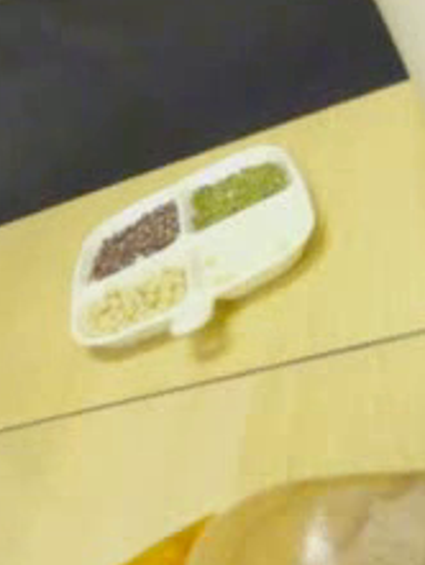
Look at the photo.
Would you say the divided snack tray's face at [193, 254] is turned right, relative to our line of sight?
No

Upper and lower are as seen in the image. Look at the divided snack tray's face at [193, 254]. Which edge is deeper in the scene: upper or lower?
Upper

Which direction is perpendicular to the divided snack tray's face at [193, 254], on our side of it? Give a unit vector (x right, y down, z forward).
[-0.52, -0.69, -0.51]

